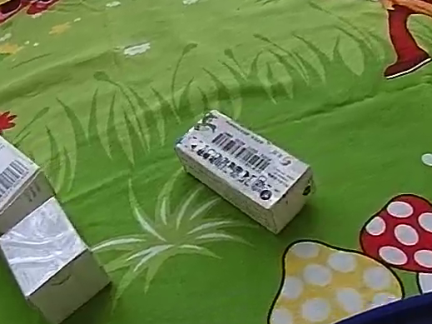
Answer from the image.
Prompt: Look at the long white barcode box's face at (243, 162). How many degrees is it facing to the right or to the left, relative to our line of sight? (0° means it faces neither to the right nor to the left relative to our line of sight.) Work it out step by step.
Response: Normal (right, down, forward): [-0.24, -0.62, -0.75]
Result: left by 14°

